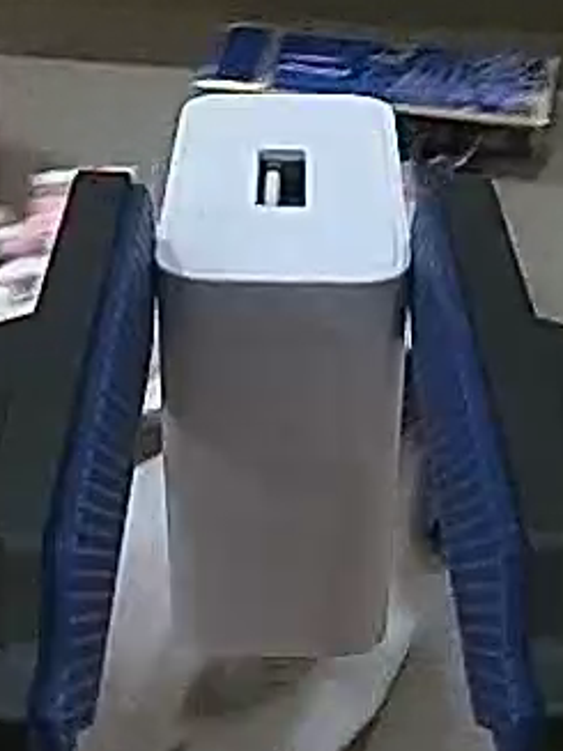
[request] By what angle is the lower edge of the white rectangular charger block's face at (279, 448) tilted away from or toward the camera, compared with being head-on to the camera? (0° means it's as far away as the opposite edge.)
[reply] 48 deg away
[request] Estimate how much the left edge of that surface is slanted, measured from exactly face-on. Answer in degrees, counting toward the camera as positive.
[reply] 2
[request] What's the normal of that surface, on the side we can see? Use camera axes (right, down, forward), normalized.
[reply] (0.02, 0.71, -0.71)
